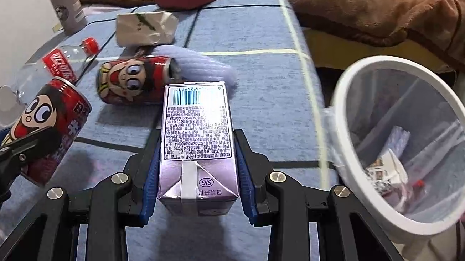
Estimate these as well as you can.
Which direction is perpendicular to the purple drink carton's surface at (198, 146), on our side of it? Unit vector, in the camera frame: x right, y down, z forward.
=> (0.09, -0.51, -0.86)
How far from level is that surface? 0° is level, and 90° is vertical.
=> 9°
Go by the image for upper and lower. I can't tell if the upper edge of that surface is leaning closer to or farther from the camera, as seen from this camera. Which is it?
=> Farther
